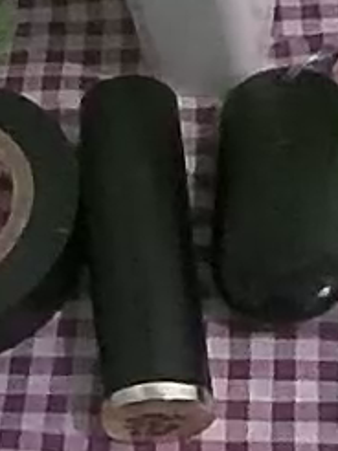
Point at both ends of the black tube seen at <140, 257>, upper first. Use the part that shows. <123, 75> and <160, 439>
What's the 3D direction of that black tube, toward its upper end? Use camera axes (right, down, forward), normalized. (-0.09, -0.86, 0.51)
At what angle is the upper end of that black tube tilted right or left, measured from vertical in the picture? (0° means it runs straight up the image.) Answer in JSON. {"direction": "left", "degrees": 6}
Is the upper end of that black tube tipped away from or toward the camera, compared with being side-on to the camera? away
